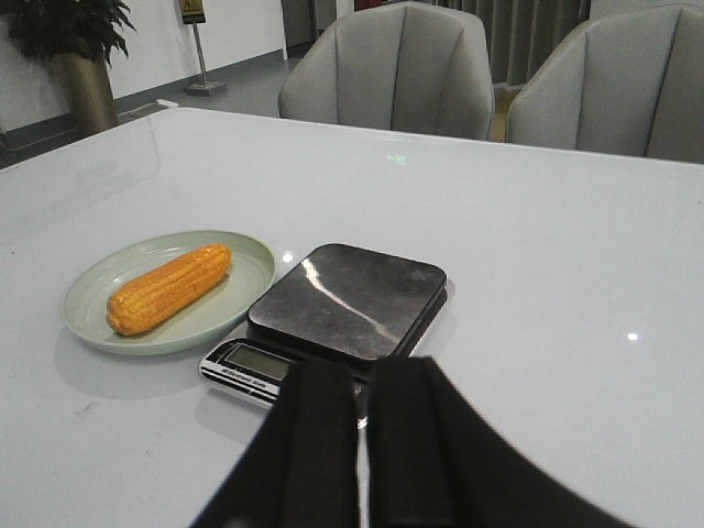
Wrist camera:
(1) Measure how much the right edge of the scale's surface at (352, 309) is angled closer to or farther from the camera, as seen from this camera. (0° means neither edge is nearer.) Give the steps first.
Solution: Normal (right, down, forward): [-0.05, -0.84, -0.54]
Result: Closer by 5 degrees
